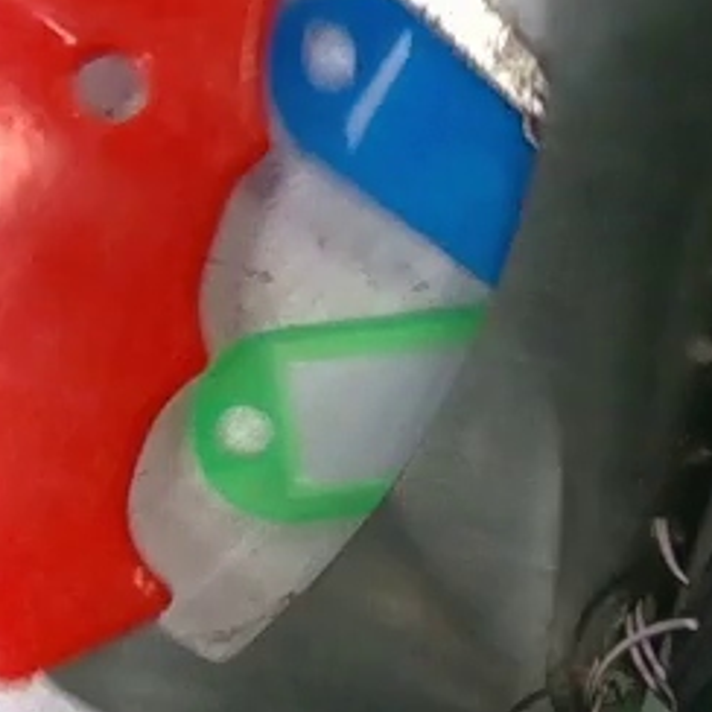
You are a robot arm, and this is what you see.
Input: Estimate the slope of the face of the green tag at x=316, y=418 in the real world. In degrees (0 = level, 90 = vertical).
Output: 3 degrees.
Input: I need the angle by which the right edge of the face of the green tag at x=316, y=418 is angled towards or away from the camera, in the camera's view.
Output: Towards by 5 degrees.
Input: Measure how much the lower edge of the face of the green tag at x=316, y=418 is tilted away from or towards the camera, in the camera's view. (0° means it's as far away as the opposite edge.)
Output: Away by 6 degrees.
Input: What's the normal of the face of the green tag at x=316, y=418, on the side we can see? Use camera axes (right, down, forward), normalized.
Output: x=-0.05, y=0.06, z=-1.00
